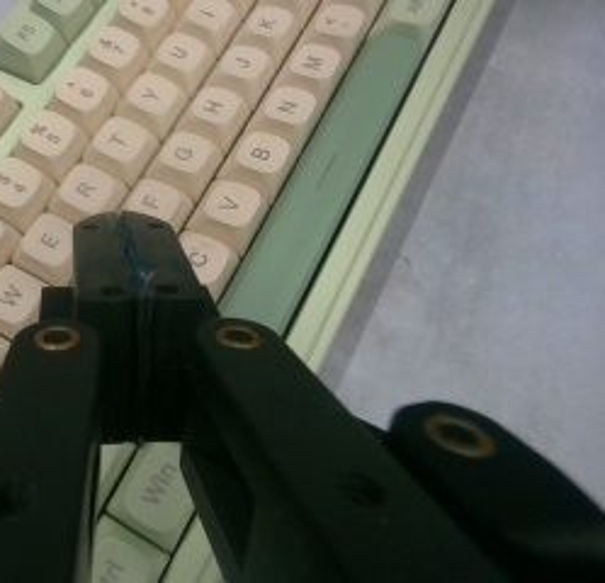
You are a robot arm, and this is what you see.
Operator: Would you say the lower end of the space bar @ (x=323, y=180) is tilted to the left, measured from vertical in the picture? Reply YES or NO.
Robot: YES
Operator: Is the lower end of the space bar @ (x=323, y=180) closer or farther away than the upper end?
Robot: closer
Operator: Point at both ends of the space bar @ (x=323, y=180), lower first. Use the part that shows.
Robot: (x=247, y=324) and (x=417, y=3)
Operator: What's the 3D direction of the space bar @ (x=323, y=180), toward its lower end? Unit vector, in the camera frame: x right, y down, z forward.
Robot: [-0.38, 0.81, -0.45]
